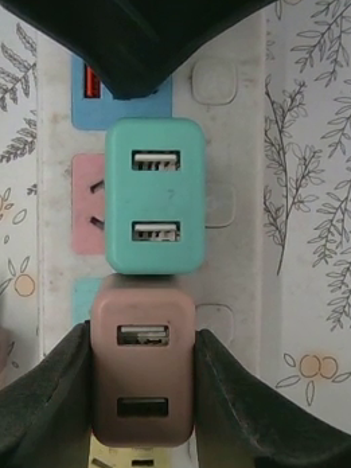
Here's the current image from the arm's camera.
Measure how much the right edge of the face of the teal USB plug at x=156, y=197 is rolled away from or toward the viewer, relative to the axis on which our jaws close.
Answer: Away from the viewer by 4°
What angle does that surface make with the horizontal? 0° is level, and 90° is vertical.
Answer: 2°
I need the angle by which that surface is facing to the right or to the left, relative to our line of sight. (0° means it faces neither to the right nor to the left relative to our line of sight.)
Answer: To the right by 5°
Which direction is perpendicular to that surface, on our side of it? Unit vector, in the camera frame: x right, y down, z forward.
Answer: (0.12, -0.04, -0.99)
